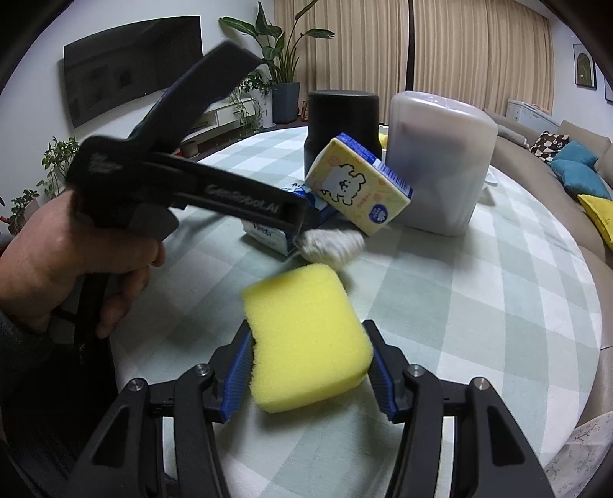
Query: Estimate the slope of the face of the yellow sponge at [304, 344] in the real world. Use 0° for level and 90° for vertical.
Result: 10 deg
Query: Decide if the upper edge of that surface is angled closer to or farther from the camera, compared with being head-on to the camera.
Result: Farther
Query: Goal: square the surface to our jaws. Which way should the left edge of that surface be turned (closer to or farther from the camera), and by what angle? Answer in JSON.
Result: {"turn": "closer", "degrees": 6}
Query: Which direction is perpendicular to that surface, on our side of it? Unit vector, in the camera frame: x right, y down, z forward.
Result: [-0.10, -0.62, -0.78]
